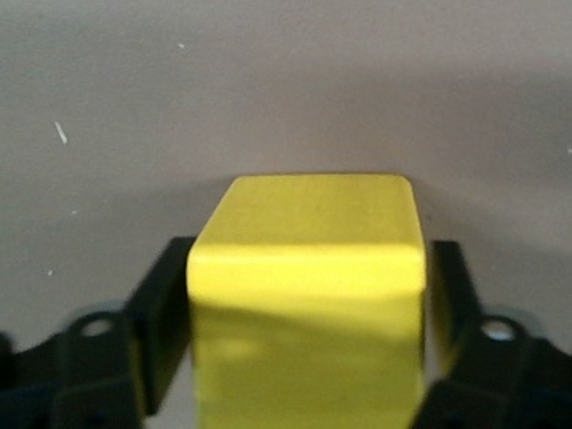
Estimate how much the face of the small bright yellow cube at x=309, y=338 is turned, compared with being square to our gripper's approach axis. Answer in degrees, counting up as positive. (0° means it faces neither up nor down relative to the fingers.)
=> 1
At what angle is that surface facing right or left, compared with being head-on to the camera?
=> Left by 4°
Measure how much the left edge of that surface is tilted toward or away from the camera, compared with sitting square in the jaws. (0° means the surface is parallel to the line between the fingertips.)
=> 0°
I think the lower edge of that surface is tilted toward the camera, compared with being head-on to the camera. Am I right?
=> No
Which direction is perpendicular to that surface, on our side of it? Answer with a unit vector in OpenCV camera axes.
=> x=-0.10, y=0.35, z=-0.93
